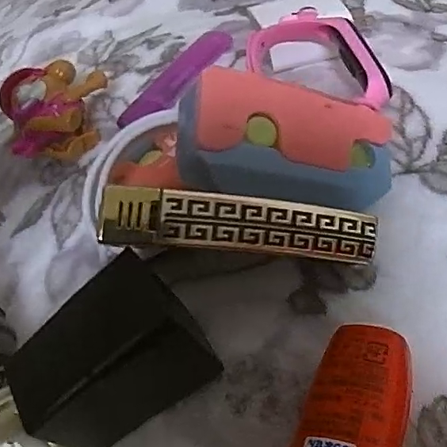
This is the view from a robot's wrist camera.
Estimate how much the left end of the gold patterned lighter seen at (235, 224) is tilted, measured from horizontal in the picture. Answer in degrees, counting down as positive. -6
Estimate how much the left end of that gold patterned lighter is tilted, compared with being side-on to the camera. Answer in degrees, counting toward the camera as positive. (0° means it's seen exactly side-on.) 15
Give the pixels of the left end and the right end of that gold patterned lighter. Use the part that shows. (94, 214) and (376, 244)
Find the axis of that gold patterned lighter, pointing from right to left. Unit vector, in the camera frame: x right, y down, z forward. x=-0.97, y=-0.11, z=-0.21
